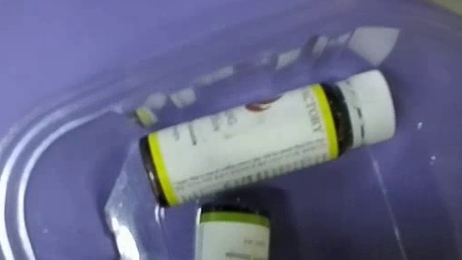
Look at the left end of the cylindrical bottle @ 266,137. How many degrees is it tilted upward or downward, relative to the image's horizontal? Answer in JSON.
{"direction": "down", "degrees": 18}
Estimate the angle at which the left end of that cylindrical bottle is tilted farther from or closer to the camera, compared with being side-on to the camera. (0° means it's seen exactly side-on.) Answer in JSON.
{"direction": "closer", "degrees": 6}
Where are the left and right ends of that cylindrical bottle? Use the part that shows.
147,175 and 391,96
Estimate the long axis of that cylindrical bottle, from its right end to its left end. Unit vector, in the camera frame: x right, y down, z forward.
x=-0.95, y=0.30, z=-0.06
